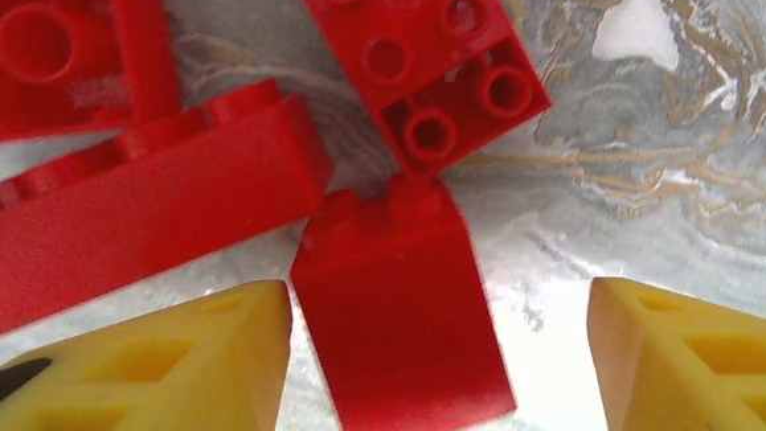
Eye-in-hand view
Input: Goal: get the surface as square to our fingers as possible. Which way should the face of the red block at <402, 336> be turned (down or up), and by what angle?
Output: Turn it down by 18°
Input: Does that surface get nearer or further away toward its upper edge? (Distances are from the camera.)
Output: Nearer
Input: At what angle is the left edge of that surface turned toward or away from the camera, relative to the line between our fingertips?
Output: Toward by 6°
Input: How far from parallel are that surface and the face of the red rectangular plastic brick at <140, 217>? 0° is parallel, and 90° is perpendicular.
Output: 2°
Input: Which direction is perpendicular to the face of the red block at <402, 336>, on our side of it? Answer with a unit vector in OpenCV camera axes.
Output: [0.00, 0.32, -0.95]
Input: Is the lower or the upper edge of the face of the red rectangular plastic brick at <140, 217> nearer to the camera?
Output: Upper
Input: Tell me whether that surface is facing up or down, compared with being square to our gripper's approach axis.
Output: Up
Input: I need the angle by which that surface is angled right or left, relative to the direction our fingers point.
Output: Right by 8°
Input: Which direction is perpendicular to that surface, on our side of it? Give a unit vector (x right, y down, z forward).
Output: [0.03, 0.31, -0.95]
